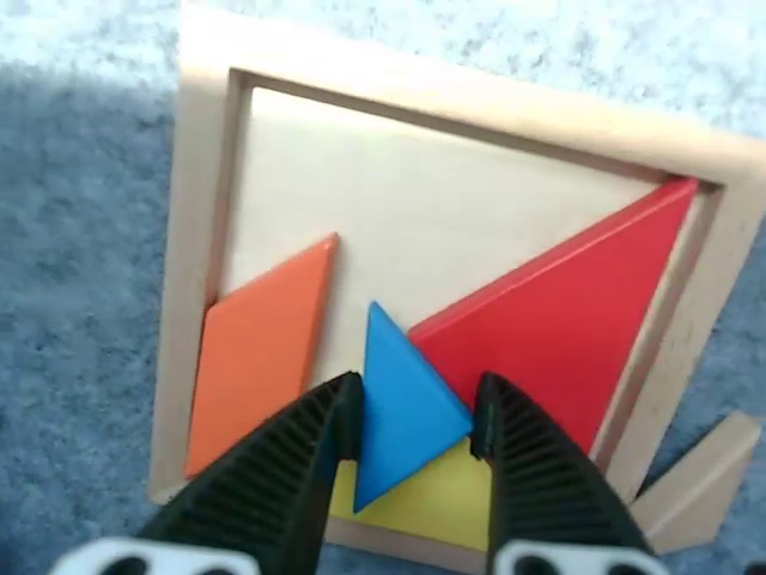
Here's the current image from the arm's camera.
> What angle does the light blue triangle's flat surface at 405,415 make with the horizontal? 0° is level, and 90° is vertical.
21°.
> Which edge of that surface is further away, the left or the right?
Left.
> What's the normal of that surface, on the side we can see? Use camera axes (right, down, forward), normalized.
(-0.27, -0.02, -0.96)
